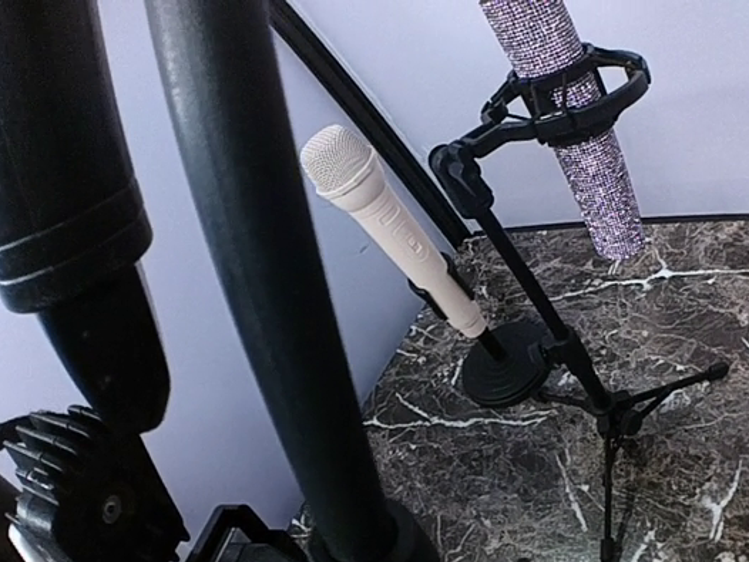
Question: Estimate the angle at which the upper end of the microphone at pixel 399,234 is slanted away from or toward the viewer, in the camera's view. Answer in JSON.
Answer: {"direction": "toward", "degrees": 36}

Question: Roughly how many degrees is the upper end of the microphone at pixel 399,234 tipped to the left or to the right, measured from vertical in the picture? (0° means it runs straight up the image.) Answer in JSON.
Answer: {"direction": "left", "degrees": 39}

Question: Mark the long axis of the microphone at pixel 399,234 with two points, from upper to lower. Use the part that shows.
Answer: 316,134 and 480,336

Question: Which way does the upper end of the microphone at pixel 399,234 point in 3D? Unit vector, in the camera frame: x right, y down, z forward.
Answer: x=-0.56, y=-0.60, z=-0.58

